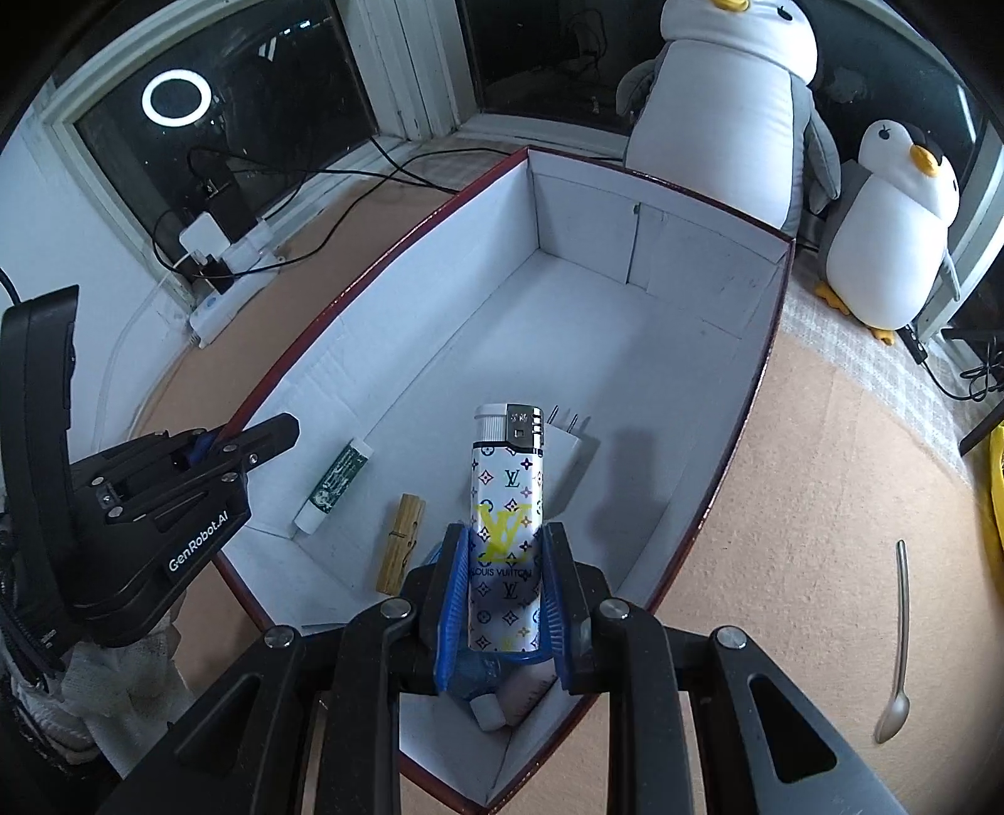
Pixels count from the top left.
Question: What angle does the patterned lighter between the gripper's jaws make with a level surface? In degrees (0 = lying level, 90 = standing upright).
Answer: 13°

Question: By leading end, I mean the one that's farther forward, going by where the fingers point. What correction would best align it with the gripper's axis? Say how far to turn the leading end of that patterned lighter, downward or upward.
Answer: Turn it 64° down

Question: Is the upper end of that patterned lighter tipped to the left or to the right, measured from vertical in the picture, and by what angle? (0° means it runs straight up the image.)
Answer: 1° right

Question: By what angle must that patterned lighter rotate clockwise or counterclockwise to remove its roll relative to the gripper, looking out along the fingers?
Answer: Turn it 1° CCW

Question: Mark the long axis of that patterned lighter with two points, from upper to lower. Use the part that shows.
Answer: [507, 403] and [503, 653]

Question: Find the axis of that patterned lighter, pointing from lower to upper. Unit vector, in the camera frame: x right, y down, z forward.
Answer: [0.02, -0.96, 0.26]

